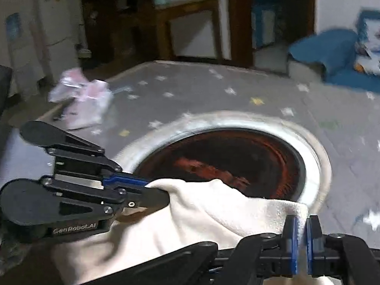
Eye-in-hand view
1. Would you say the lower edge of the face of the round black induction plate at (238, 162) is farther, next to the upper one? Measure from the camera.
no
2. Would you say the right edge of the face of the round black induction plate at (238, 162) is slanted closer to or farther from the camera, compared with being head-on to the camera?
closer to the camera
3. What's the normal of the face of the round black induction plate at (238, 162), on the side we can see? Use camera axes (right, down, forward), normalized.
x=-0.21, y=-0.84, z=-0.50
